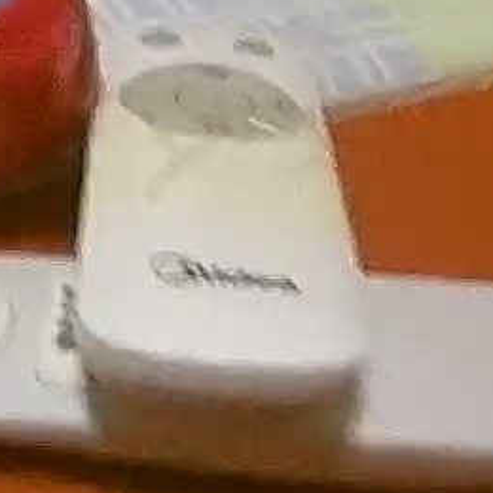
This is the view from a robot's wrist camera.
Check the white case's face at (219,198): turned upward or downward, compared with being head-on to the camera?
upward
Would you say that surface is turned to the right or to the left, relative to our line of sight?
to the right
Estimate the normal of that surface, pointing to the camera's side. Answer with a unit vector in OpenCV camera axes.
(0.14, -0.86, -0.50)
